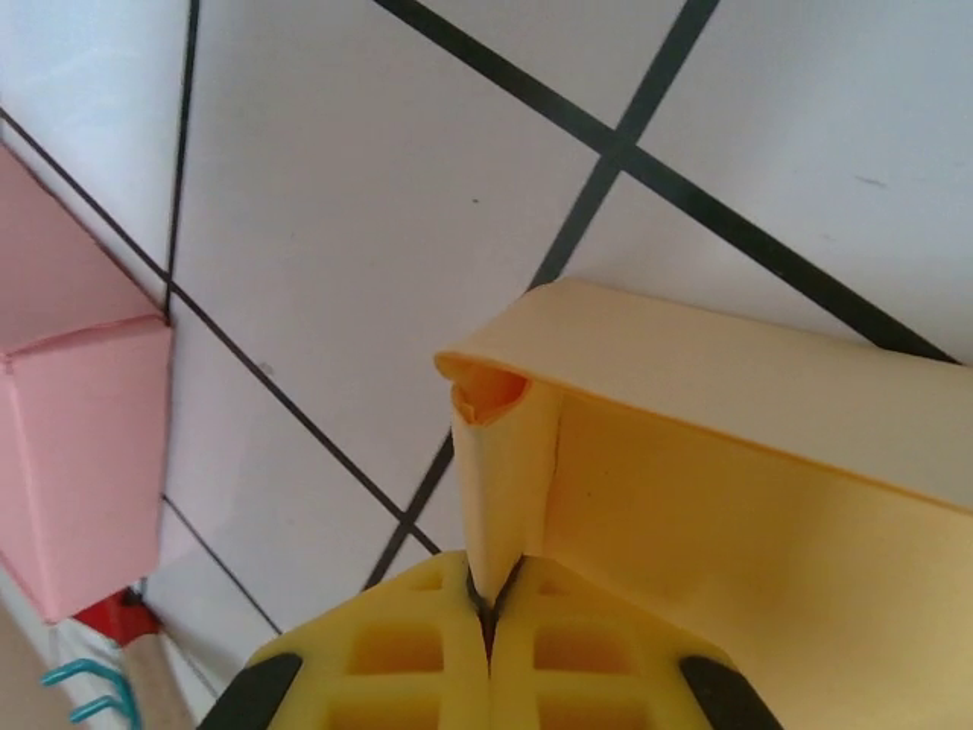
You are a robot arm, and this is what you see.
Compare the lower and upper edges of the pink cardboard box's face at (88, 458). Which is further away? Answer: Lower
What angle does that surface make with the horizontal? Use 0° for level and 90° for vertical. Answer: 85°
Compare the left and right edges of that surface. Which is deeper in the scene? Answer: Right
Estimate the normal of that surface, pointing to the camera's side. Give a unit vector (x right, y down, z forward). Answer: x=0.68, y=0.65, z=-0.34
